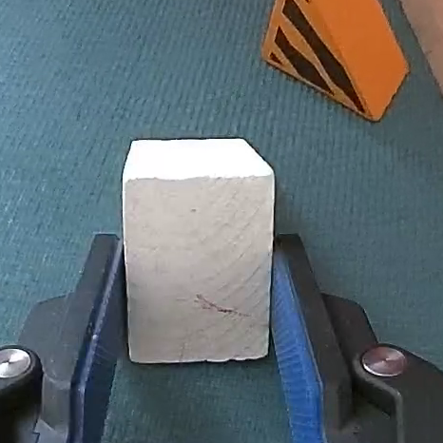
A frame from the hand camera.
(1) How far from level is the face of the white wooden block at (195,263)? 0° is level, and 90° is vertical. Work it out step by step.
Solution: Normal (right, down, forward): x=0.10, y=0.29, z=-0.95
Up: x=0.15, y=-0.47, z=-0.87
Result: 45 degrees
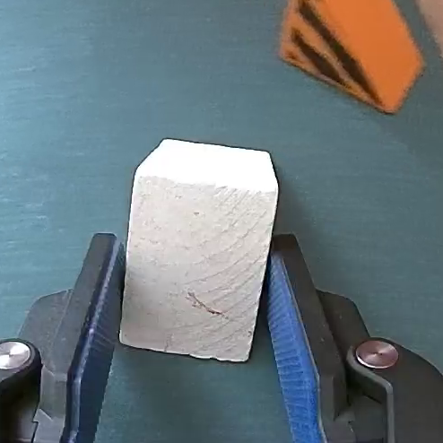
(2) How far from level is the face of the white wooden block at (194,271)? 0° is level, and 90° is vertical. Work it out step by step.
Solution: Normal (right, down, forward): x=-0.05, y=0.34, z=-0.94
Up: x=0.07, y=-0.47, z=-0.88
Result: 48 degrees
